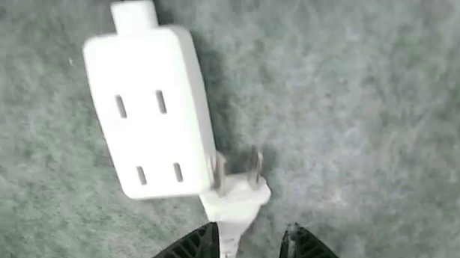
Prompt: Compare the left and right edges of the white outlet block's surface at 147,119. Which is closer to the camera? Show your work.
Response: Normal (right, down, forward): [-0.13, 0.34, -0.93]
Result: The right edge

